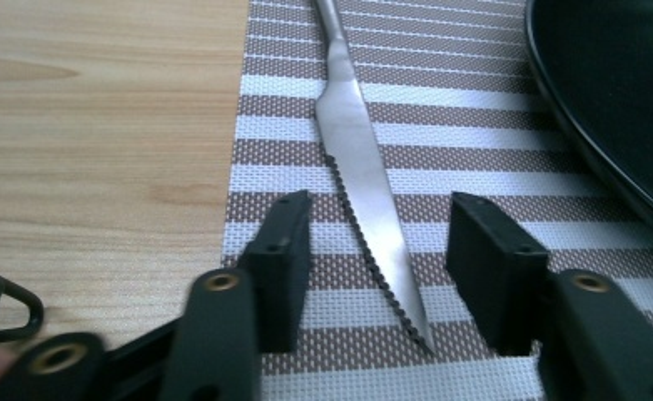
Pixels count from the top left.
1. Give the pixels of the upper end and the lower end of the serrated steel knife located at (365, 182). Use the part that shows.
(315, 1) and (413, 357)
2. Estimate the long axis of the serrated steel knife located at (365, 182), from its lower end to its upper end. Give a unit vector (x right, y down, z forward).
(-0.18, -0.86, 0.47)
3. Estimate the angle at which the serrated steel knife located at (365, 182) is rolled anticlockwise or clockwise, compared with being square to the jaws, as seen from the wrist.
17° anticlockwise
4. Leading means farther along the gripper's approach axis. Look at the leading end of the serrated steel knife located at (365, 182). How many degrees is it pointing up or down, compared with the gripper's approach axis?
44° up
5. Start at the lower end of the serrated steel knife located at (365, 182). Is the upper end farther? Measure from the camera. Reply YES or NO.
YES
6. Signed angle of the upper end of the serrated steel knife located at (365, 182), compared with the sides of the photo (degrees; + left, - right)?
15
